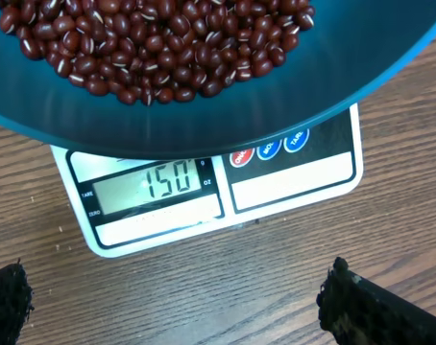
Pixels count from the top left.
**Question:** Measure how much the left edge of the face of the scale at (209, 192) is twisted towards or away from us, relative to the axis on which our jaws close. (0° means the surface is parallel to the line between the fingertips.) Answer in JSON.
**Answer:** {"direction": "towards", "degrees": 5}

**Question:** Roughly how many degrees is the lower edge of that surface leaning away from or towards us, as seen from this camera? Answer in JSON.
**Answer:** {"direction": "away", "degrees": 18}

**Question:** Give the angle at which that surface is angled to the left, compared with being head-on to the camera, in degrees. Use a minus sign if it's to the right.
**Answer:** -10

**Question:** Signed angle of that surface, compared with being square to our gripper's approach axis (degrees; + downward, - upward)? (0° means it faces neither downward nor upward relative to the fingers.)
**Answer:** -12

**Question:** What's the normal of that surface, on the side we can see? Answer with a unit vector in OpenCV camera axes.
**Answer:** (0.19, 0.24, -0.95)

